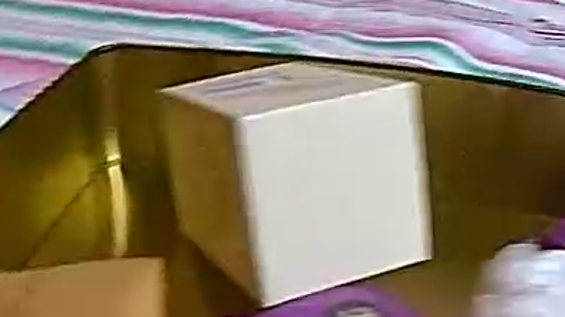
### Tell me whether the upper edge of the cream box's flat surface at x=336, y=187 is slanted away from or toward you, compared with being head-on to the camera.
Toward.

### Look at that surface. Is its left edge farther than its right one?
Nope.

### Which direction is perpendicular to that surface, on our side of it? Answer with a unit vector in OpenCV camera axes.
[0.33, 0.18, -0.93]

